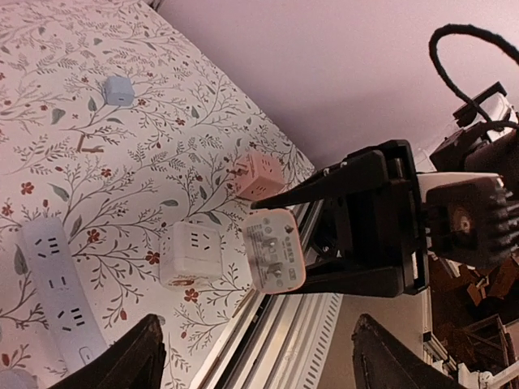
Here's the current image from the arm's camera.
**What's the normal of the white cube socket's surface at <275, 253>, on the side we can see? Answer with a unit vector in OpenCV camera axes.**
x=-0.14, y=-0.02, z=-0.99

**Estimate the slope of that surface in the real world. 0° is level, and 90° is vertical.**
58 degrees.

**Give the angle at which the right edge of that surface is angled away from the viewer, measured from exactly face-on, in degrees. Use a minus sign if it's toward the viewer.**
-5

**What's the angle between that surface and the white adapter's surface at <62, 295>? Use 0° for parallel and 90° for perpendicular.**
58 degrees.

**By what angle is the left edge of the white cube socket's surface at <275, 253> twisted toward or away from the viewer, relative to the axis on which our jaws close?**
8 degrees away from the viewer.

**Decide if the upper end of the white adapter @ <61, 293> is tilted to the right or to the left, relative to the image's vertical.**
To the left.

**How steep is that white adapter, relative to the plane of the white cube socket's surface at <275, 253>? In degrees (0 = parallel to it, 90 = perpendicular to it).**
8 degrees.

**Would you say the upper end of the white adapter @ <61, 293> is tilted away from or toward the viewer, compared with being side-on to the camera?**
Away from the viewer.

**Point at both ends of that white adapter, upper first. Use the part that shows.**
<39, 218> and <92, 364>

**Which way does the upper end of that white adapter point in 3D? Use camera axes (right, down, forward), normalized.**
x=-0.48, y=-0.85, z=0.23

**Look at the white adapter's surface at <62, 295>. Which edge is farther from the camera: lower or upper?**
The upper edge.

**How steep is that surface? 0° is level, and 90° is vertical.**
0 degrees.

